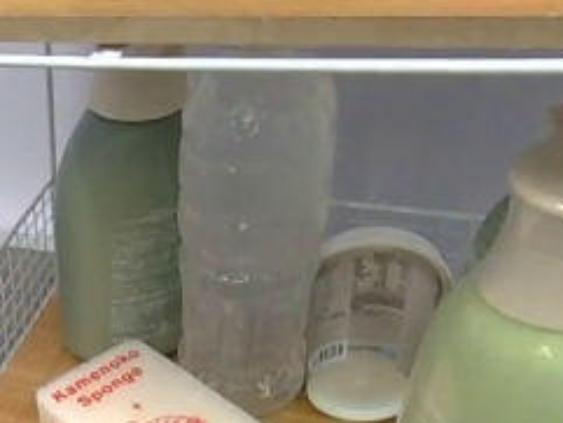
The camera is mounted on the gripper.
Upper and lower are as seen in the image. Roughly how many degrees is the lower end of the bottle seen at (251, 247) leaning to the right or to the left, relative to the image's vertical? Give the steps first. Ends: lower (241, 414); upper (261, 67)
Result: 3 deg left
